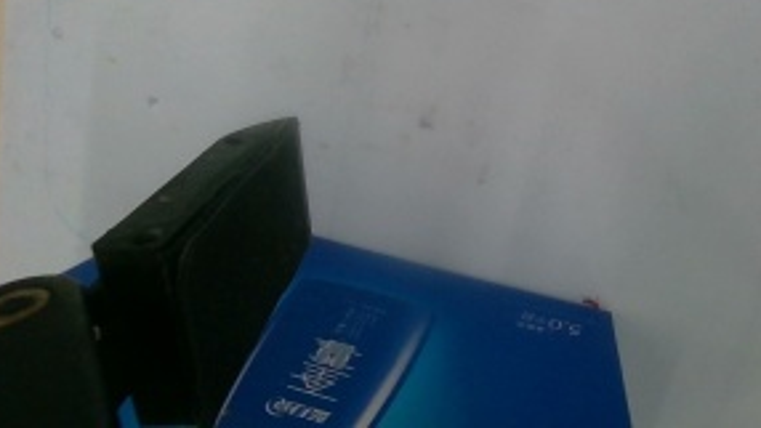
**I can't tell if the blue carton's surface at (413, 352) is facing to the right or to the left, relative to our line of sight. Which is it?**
right

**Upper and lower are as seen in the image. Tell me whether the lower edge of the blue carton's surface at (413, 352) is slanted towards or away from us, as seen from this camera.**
towards

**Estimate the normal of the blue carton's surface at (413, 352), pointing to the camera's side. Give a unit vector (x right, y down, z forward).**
x=0.13, y=-0.89, z=-0.43

